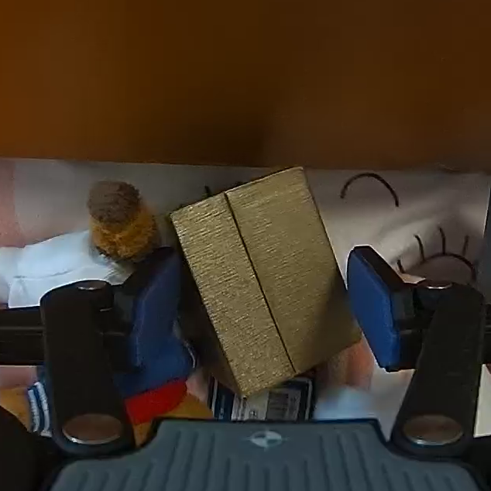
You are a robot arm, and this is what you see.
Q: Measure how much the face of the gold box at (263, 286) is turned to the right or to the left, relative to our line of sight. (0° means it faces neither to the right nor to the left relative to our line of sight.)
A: Right by 19 degrees
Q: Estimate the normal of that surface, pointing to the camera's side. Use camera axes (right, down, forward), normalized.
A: [0.29, -0.06, -0.95]
